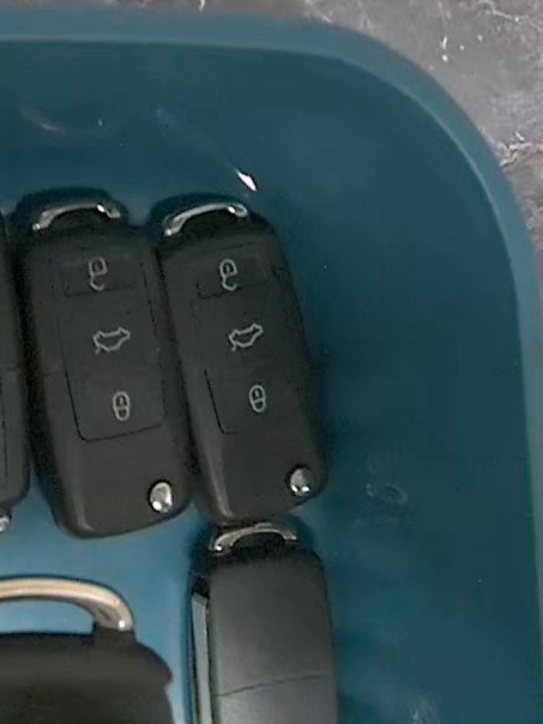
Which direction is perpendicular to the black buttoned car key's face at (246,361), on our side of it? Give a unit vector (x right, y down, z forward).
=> [0.48, -0.06, -0.87]
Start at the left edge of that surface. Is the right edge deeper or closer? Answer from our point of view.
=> Deeper.
